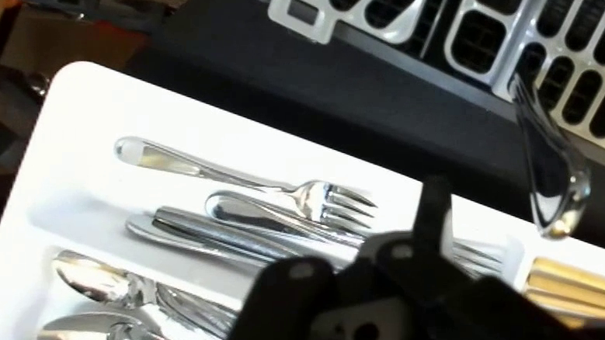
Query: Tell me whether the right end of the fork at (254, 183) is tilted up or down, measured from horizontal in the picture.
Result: down
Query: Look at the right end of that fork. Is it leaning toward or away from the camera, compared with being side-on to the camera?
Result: toward
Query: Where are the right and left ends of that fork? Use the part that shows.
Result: (372, 216) and (115, 144)
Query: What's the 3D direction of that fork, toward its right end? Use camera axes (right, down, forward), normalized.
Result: (0.91, 0.27, -0.30)
